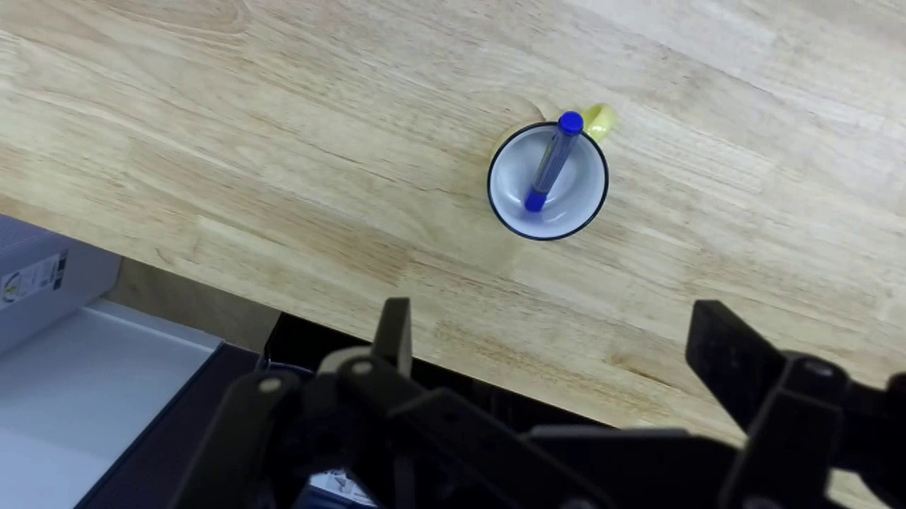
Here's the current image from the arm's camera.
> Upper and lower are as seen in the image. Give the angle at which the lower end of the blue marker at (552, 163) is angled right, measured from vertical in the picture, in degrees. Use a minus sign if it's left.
-26
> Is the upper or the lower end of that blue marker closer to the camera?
the upper end
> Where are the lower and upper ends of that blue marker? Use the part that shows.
(529, 211) and (577, 112)
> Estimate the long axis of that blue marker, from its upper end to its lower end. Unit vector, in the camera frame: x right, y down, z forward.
[-0.09, 0.39, 0.92]
